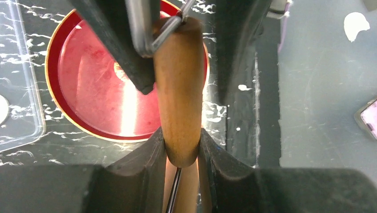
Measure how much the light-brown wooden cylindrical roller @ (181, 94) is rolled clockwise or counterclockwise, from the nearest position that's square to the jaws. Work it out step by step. Ends: upper (180, 17); lower (181, 167)
Axis, lower to upper (right, down, forward): (0.01, -0.79, -0.61)
Fingers: (-0.01, -0.76, 0.65)
Result: 0 deg
